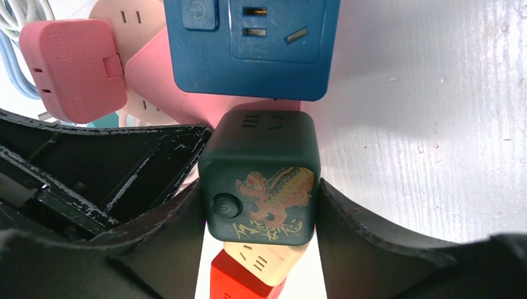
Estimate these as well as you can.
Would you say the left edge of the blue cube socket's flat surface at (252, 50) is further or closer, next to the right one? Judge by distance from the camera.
further

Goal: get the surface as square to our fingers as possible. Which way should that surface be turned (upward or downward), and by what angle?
turn it 22° downward

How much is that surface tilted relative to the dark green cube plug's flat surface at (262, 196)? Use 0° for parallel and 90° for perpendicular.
3°

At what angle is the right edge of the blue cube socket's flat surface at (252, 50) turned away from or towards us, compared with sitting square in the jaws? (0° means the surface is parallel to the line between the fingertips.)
8° towards us

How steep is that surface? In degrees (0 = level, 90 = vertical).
22°

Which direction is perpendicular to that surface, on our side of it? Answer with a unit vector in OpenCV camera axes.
x=-0.14, y=0.46, z=-0.87

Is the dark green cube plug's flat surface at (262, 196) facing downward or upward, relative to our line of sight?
downward

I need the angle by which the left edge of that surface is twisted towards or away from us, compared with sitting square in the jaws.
5° away from us

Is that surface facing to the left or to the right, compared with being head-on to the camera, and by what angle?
7° to the left

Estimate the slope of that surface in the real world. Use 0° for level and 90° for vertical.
25°

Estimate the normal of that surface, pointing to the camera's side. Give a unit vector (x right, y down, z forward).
x=-0.09, y=0.46, z=-0.88

